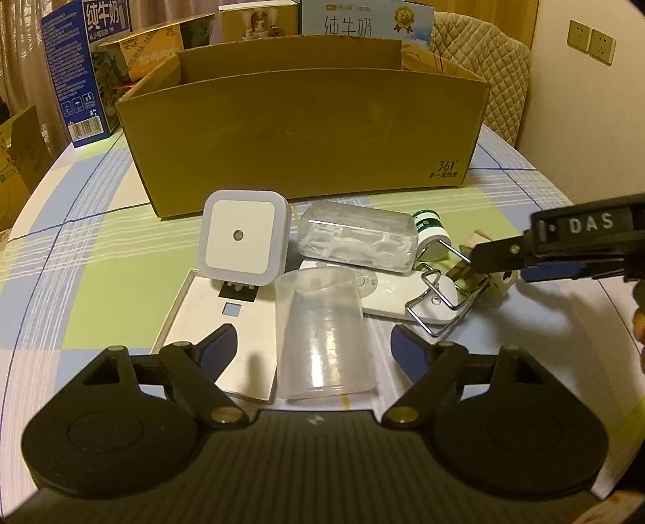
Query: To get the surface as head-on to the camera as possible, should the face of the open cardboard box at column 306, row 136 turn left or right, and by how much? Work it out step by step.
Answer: Normal (right, down, forward): [0.19, 0.77, -0.61]
Result: turn it 10° left
